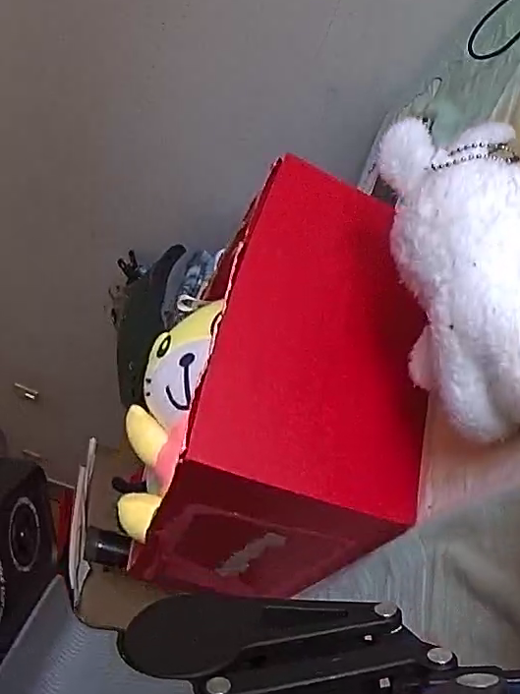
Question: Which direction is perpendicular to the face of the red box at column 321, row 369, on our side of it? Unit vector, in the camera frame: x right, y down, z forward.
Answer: [0.31, -0.42, -0.85]

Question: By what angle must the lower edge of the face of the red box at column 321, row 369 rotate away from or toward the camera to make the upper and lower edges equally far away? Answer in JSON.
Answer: {"turn": "away", "degrees": 25}

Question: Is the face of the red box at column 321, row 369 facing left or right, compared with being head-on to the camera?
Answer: Right

